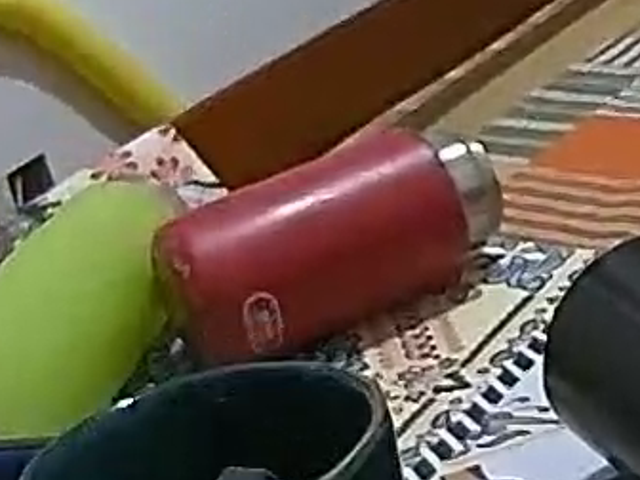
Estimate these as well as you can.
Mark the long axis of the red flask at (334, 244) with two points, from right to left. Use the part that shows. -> (494, 174) and (176, 315)
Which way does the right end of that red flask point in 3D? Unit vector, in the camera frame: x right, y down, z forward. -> (0.88, -0.38, 0.29)
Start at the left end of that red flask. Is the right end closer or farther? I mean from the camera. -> farther
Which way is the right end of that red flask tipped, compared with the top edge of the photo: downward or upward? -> up
